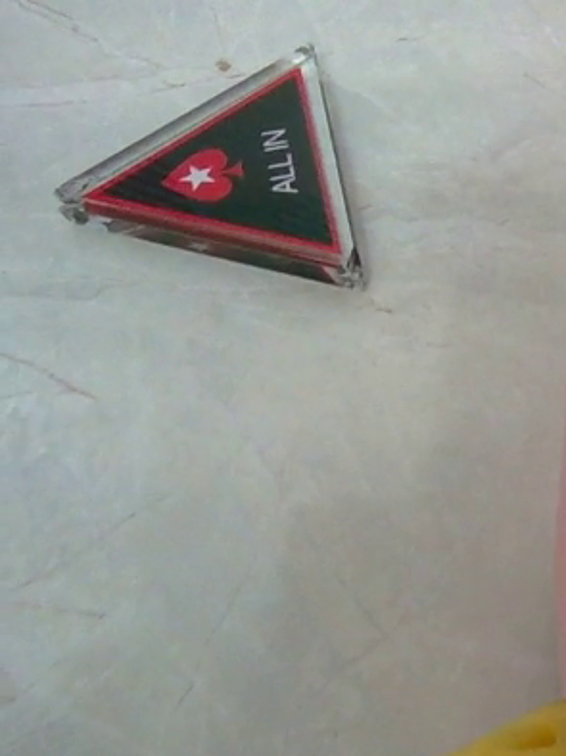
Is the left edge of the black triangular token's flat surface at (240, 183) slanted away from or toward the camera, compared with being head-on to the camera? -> away
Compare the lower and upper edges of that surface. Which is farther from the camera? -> upper
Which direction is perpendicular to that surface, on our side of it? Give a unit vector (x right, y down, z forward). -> (-0.28, -0.48, -0.83)
